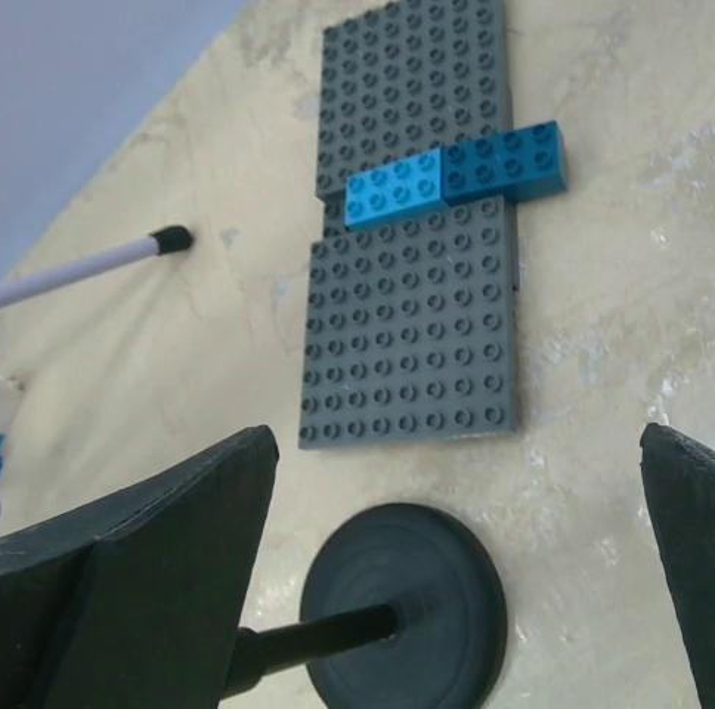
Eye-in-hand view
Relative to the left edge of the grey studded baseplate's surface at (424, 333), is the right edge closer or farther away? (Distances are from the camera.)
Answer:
Closer.
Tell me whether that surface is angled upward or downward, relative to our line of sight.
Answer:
Up.
